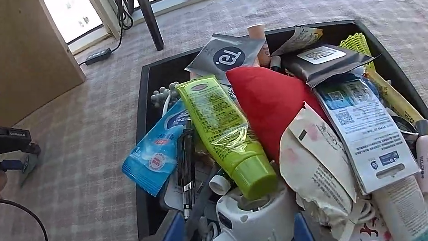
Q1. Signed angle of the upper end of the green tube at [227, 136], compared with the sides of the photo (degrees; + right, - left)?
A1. -33

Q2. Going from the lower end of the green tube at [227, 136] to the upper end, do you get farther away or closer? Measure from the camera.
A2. farther away

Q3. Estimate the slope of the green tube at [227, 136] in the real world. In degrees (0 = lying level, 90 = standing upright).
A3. 14°

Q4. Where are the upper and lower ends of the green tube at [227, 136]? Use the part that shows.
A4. [189, 77] and [266, 196]

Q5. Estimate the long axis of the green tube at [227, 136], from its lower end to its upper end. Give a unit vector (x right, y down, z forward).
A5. (-0.34, -0.55, 0.76)

